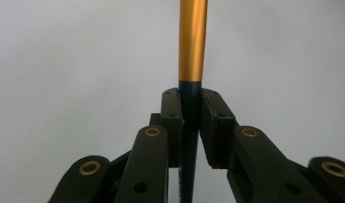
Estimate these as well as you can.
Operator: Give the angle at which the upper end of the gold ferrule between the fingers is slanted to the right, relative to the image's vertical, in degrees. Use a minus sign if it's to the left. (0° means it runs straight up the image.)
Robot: 2
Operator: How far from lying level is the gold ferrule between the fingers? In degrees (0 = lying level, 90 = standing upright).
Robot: 38°
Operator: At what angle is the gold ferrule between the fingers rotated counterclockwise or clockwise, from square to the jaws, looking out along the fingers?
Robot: 0°
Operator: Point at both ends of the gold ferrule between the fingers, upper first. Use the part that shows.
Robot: <194, 0> and <191, 81>
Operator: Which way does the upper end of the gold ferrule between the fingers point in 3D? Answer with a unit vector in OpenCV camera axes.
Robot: x=0.01, y=-0.93, z=-0.37
